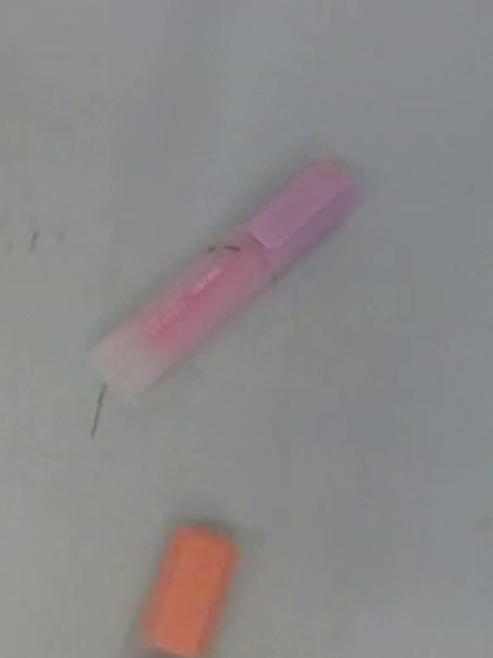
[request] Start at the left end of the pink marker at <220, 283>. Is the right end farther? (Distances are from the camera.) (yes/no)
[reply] yes
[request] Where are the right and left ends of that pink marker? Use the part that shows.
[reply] <349, 174> and <104, 383>
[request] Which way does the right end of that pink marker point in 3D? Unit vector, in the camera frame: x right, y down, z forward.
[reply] x=0.69, y=-0.60, z=0.41
